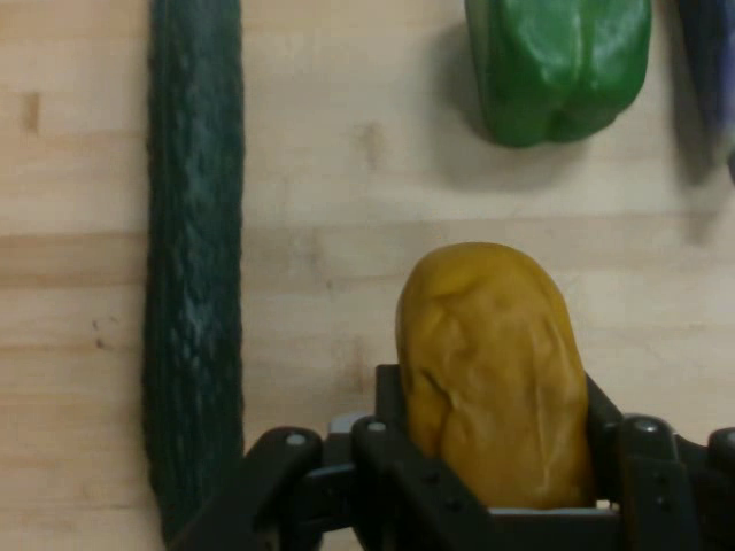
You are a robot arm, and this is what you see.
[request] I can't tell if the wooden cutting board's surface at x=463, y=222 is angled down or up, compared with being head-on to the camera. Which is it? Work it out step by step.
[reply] Normal (right, down, forward): x=-0.04, y=-0.28, z=-0.96
Result: Up
